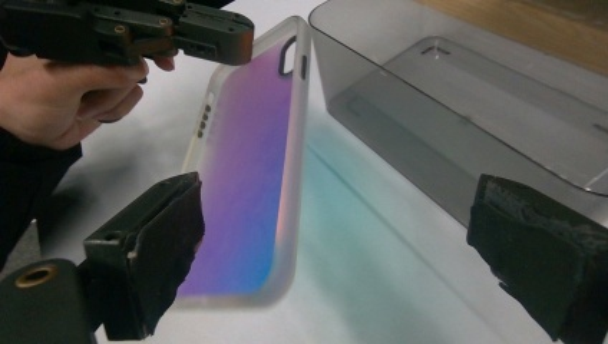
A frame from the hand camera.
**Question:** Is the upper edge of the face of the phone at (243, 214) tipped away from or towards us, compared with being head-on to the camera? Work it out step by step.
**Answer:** Normal (right, down, forward): [-0.56, -0.55, -0.62]
Result: away

